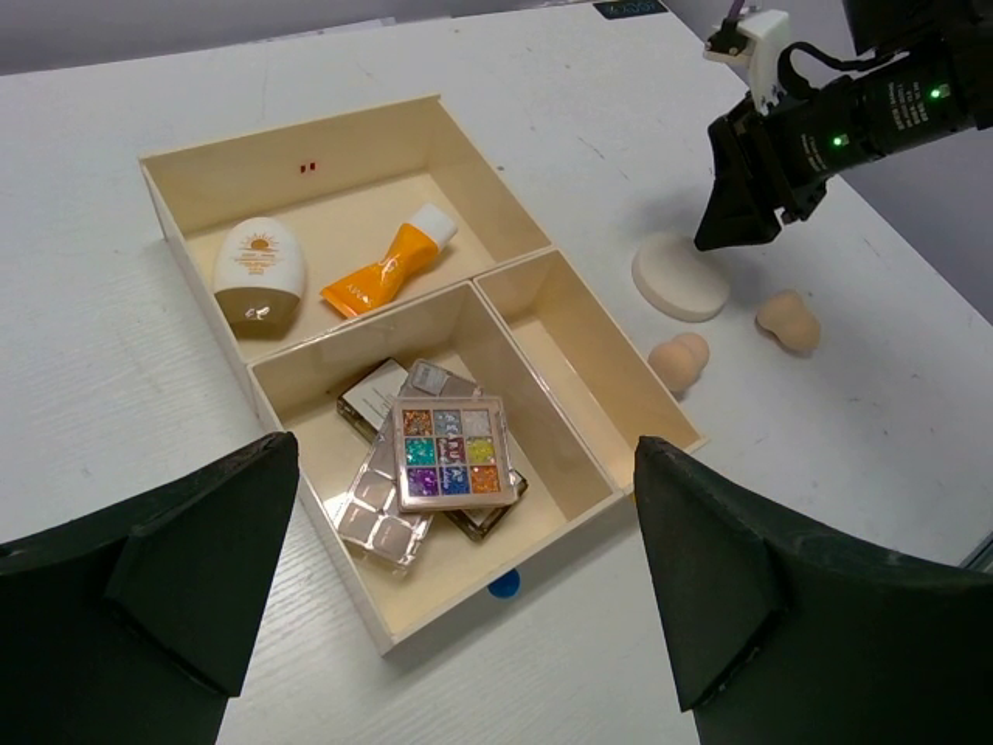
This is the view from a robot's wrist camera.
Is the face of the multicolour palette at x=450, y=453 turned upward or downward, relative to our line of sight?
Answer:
Up.
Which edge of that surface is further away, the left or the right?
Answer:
Right.
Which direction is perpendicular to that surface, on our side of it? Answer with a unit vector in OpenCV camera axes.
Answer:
x=0.28, y=-0.50, z=-0.82
